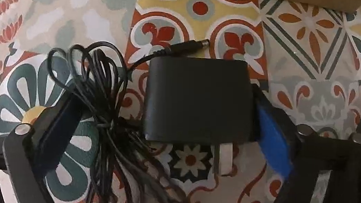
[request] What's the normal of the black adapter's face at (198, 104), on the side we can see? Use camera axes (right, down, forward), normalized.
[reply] (0.09, -0.20, -0.97)
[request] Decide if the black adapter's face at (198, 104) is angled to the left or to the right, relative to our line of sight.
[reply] Right.
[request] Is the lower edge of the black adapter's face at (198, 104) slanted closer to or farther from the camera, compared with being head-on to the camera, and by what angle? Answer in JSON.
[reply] {"direction": "closer", "degrees": 11}
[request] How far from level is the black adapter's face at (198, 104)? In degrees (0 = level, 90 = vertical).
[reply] 2°.
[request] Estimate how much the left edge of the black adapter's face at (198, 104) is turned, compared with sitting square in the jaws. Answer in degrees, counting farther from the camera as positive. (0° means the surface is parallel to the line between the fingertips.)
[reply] 0
